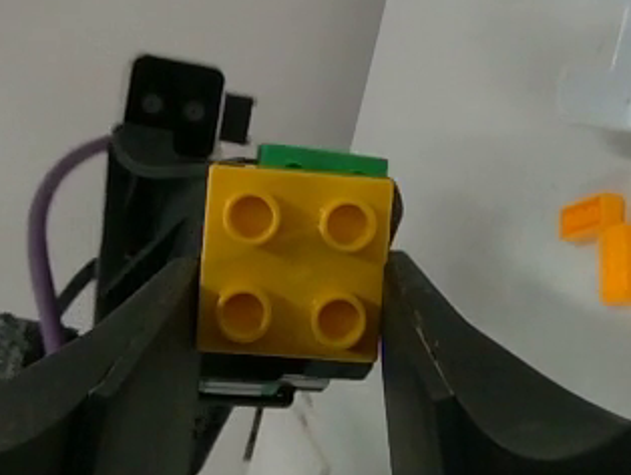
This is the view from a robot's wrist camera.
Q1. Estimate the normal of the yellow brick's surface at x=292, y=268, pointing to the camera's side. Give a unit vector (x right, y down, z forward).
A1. [0.03, 0.06, -1.00]

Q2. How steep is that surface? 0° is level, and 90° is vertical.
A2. 76 deg.

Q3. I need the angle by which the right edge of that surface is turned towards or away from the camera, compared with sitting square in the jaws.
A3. Away from the camera by 2 deg.

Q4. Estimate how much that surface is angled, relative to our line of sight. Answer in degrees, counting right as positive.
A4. 0

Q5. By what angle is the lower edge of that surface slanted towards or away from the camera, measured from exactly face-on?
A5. Away from the camera by 6 deg.

